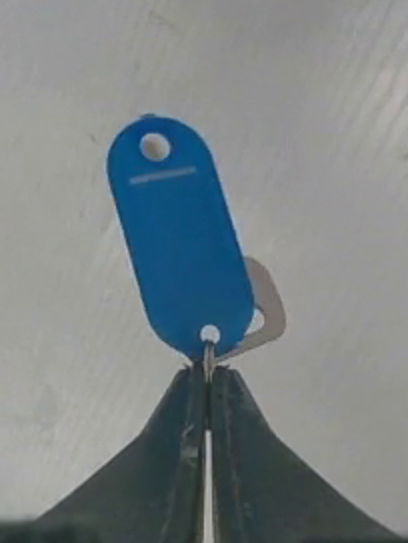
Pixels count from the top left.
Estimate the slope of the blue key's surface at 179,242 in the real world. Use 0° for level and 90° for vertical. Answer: 24°
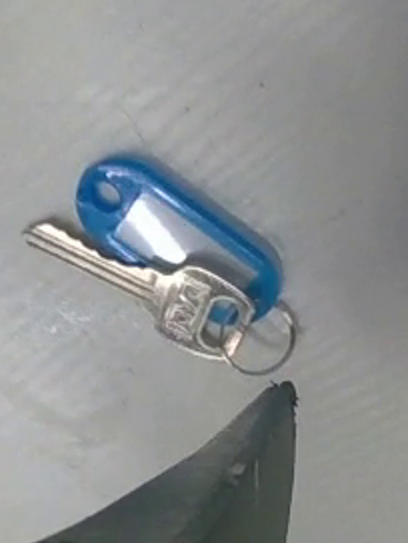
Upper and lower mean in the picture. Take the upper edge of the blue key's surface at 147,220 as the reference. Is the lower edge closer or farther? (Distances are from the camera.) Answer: farther
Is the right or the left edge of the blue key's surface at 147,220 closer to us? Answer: right
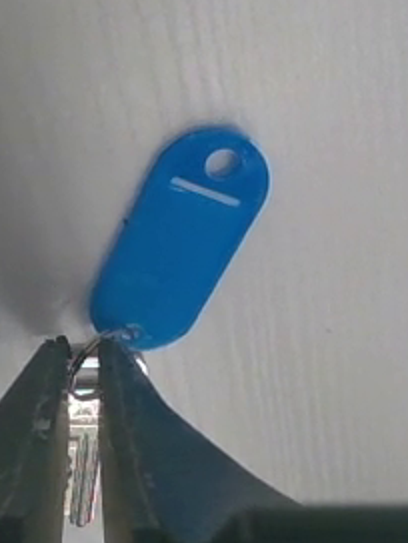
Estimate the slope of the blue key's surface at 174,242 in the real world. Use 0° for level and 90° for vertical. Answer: 3°
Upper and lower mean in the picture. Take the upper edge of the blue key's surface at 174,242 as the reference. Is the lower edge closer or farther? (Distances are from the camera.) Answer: farther
